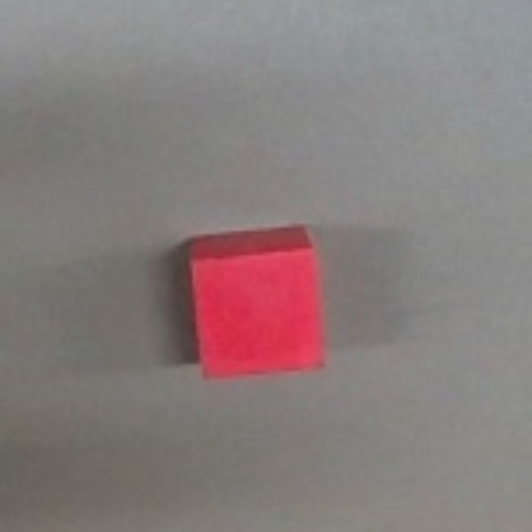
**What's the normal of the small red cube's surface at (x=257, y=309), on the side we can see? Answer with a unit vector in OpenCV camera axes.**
x=0.05, y=0.10, z=-0.99

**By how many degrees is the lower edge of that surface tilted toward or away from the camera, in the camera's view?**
away from the camera by 7°

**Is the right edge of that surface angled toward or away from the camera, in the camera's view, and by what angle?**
away from the camera by 2°

